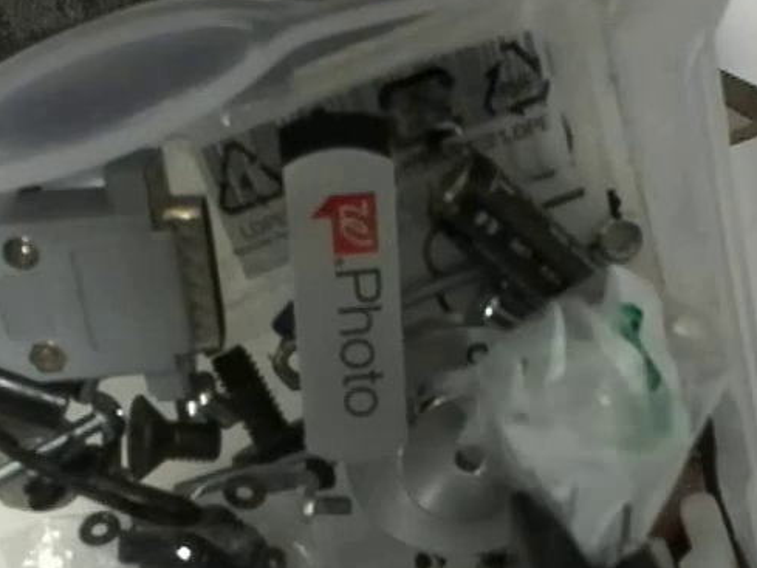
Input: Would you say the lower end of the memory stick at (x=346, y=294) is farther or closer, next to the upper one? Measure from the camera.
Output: farther
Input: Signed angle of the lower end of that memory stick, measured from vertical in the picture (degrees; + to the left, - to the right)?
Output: -5
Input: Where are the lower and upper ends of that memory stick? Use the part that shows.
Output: (x=362, y=465) and (x=329, y=114)
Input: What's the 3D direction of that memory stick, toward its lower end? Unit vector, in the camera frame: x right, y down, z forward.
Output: (0.08, 0.98, 0.19)
